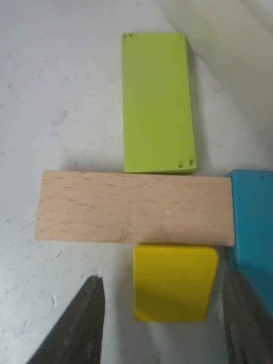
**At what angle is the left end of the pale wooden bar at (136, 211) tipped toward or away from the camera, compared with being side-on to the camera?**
1° toward the camera

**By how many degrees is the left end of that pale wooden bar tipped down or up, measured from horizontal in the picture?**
2° up

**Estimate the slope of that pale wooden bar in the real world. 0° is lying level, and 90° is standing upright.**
1°

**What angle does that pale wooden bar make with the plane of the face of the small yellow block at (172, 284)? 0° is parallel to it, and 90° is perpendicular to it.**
1°

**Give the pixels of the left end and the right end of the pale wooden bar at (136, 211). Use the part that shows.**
(38, 208) and (234, 214)

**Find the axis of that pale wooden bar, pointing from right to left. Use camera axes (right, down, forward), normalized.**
[-1.00, -0.03, -0.01]

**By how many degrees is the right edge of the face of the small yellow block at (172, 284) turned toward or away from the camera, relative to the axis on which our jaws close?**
0°

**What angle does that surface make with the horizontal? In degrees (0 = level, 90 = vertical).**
34°

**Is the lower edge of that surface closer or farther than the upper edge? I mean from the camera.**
Farther

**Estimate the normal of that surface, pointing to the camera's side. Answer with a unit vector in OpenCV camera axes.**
[-0.03, 0.45, -0.89]

